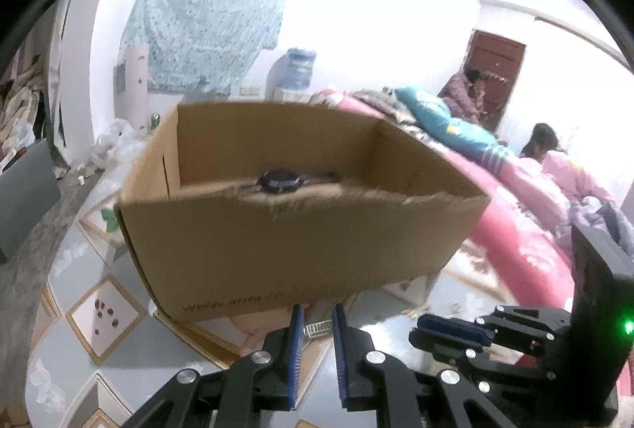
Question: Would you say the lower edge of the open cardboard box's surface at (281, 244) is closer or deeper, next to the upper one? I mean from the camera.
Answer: Deeper

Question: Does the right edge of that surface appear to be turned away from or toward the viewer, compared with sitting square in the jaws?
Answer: Away from the viewer

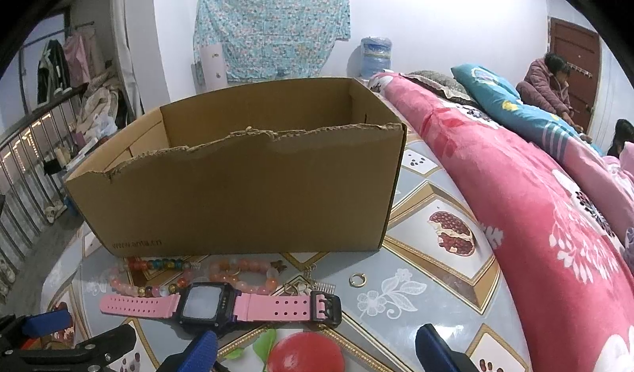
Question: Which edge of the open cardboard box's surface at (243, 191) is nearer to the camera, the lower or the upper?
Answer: The upper edge

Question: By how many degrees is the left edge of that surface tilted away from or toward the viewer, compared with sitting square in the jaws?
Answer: 1 degree toward the viewer

